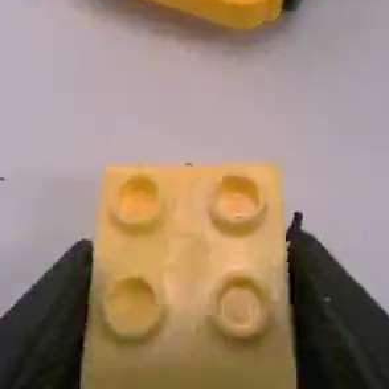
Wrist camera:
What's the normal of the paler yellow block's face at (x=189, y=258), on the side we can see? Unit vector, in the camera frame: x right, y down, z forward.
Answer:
[-0.01, -0.29, -0.96]
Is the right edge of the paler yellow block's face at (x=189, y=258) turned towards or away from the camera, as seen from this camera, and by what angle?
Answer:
Towards by 1 degree.
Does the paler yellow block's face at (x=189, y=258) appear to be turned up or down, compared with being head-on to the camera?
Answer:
Up.
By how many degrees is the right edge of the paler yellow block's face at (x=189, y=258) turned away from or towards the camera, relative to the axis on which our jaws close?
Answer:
Towards by 1 degree.
